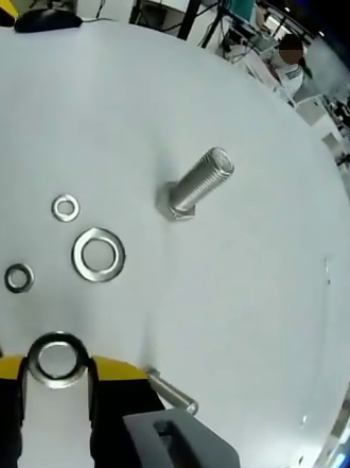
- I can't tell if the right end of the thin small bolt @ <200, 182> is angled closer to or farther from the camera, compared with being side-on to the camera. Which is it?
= closer to the camera
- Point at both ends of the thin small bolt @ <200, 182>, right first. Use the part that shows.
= <229, 155> and <169, 208>
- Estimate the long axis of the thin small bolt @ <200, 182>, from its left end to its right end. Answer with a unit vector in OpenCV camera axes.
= (0.55, -0.33, -0.77)
